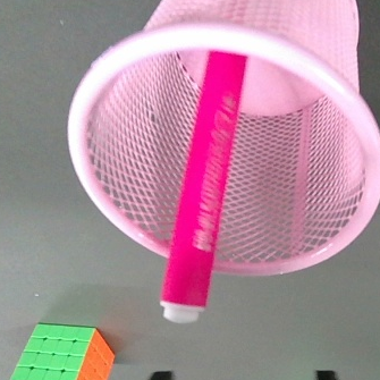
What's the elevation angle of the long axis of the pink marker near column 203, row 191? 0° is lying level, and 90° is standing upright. 47 deg
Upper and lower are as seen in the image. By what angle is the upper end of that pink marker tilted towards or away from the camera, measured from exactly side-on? Away from the camera by 2 deg
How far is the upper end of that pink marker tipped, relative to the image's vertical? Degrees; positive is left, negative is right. -11
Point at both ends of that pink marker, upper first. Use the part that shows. column 229, row 52 and column 178, row 323
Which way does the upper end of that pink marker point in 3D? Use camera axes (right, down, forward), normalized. (0.19, -0.98, 0.03)
